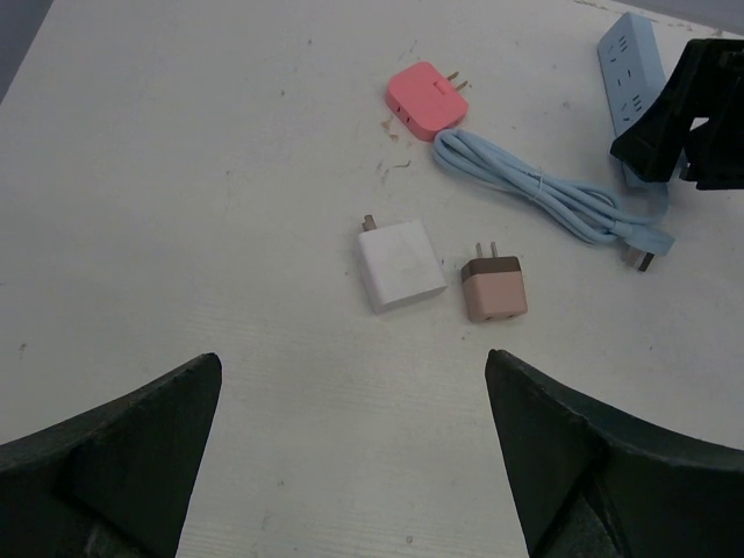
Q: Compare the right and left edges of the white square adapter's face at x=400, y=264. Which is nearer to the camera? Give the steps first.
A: Normal (right, down, forward): [0.17, -0.31, -0.94]
Result: The left edge.
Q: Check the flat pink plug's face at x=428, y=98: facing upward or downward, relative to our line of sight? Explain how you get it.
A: Normal (right, down, forward): [0.14, -0.29, -0.95]
Result: Upward.
